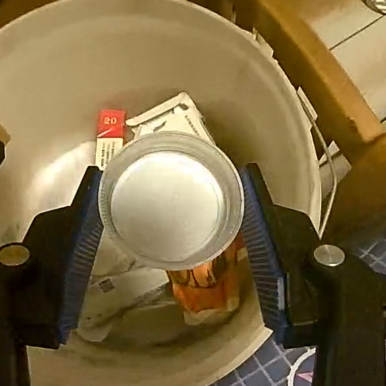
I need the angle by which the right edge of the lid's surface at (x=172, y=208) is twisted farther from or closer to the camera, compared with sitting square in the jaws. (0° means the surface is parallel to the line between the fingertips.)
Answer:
Closer by 5 degrees
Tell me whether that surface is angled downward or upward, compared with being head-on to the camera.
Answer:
Up
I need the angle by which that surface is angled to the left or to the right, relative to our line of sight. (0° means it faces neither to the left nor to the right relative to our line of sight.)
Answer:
Left by 5 degrees
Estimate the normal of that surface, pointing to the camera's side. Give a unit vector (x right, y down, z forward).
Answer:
(-0.03, -0.20, -0.98)
